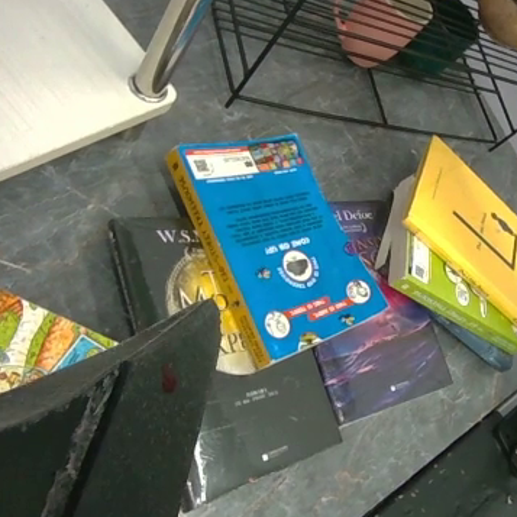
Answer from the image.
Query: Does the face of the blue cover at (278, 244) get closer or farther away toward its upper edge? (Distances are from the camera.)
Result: Farther away
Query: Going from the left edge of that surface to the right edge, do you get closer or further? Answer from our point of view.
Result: Further
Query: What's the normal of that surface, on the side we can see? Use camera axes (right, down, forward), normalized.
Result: x=0.45, y=-0.41, z=-0.79
